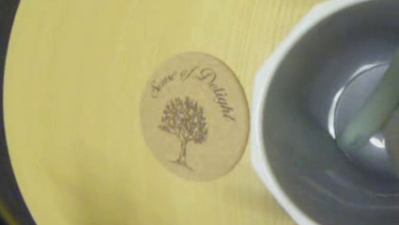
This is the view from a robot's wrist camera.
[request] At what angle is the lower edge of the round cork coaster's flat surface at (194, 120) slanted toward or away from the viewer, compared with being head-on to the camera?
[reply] 0°.
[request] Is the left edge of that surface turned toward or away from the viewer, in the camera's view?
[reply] Away.
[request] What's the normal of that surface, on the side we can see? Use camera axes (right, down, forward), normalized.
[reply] x=-0.58, y=-0.02, z=-0.82
